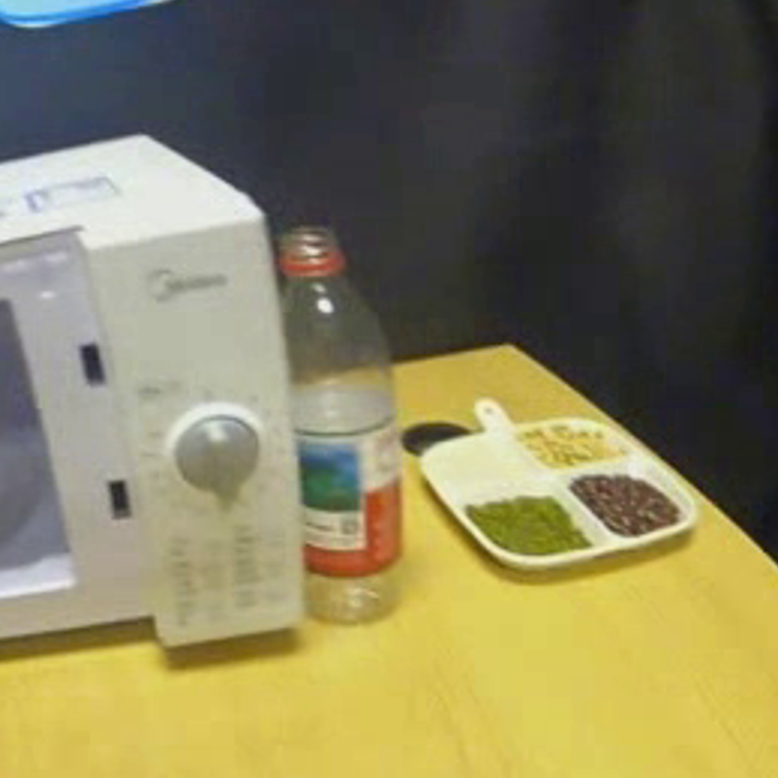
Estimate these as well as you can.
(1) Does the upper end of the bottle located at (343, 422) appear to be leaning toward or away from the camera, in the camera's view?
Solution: Toward.
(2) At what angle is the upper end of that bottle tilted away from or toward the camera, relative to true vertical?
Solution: 14 degrees away.
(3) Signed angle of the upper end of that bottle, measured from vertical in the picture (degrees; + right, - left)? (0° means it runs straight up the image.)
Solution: -7
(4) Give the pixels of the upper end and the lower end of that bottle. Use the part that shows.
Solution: (309, 226) and (356, 620)
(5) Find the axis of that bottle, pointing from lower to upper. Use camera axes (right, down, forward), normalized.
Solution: (-0.08, -0.96, -0.25)
